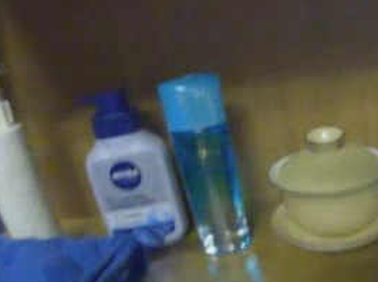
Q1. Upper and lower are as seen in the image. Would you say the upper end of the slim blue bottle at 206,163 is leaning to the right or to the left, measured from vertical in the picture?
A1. to the left

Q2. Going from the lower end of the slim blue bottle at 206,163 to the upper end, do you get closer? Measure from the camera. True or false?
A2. true

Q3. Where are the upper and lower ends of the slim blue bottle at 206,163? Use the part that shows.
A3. 186,75 and 231,252

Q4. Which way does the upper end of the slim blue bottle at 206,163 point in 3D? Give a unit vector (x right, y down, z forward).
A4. x=-0.21, y=-0.91, z=-0.37

